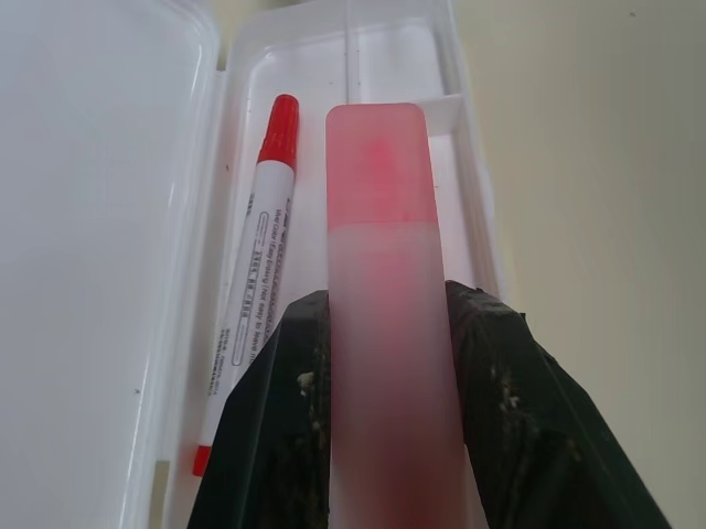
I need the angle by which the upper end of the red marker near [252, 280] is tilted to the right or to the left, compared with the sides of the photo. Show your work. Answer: Ends: upper [297, 97]; lower [205, 476]
Result: 14 degrees right
